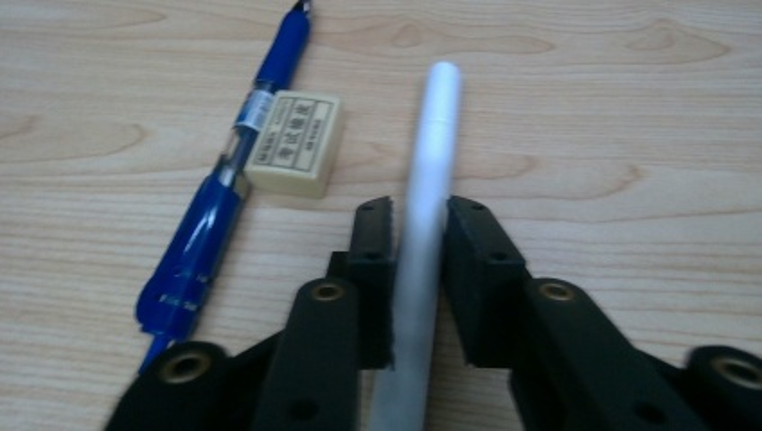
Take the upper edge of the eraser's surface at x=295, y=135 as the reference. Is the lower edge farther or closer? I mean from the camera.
closer
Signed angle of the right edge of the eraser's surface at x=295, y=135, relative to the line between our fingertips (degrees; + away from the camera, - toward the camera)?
-2
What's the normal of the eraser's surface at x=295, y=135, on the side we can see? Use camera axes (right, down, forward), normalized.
[-0.02, -0.47, -0.89]
